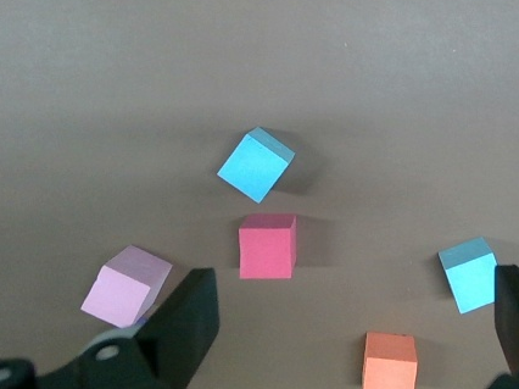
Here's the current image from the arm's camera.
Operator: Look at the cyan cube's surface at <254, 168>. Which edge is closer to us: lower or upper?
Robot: Upper.
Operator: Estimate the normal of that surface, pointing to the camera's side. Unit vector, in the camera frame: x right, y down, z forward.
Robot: (-0.22, 0.26, -0.94)
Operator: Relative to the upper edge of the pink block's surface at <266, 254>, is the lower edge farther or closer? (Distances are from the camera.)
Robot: Farther.
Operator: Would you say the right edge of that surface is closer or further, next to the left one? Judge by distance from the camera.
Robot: Closer.
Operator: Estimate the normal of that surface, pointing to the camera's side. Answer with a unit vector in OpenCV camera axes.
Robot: (-0.21, 0.24, -0.95)
